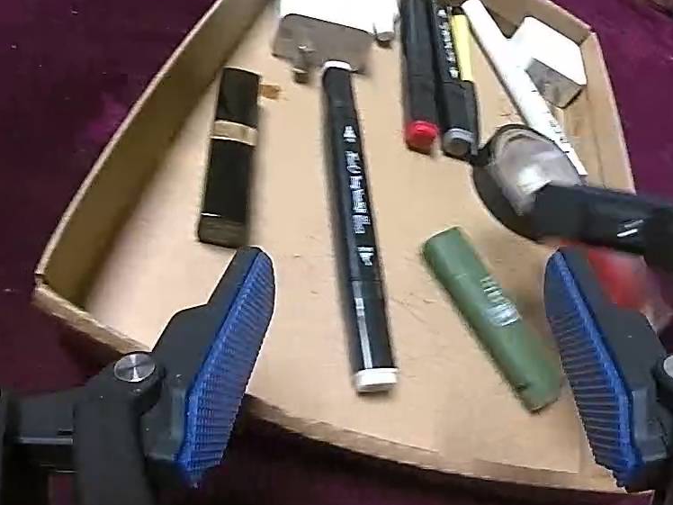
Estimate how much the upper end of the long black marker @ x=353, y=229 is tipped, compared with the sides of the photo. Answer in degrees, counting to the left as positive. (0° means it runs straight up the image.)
7
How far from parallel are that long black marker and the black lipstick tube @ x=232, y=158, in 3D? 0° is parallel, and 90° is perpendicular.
4 deg
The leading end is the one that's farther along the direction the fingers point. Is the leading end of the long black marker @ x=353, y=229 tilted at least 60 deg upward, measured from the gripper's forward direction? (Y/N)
N
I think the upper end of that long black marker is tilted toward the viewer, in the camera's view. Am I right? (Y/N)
N
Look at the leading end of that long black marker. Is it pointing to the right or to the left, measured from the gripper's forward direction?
Left
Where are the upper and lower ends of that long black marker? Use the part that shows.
x=334, y=60 and x=377, y=396
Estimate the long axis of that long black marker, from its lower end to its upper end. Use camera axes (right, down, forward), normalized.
[-0.09, -0.90, 0.43]
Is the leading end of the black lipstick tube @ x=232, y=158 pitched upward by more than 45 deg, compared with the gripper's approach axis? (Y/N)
N
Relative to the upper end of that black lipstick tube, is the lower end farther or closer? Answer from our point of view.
Closer
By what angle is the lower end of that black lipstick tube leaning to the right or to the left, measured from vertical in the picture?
6 deg left
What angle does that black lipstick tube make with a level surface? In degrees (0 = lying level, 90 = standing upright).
1 deg
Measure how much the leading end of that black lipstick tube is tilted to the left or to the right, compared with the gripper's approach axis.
7 deg left
